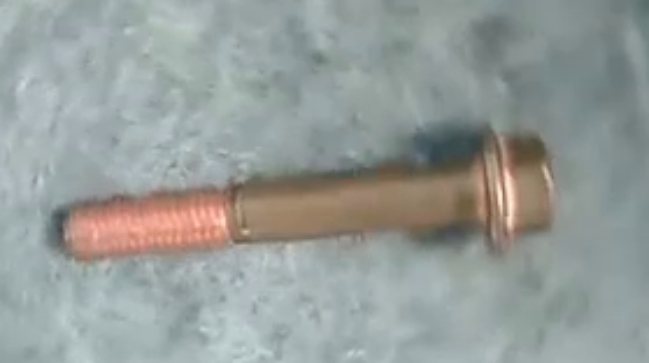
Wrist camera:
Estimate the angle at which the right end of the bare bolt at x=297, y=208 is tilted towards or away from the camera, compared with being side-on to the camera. towards by 7°
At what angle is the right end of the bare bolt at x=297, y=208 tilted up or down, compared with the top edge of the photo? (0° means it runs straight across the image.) up by 7°
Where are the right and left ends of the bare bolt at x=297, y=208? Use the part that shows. x=554, y=178 and x=55, y=236
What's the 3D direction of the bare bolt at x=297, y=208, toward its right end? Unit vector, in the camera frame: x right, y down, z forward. (0.99, -0.12, -0.09)
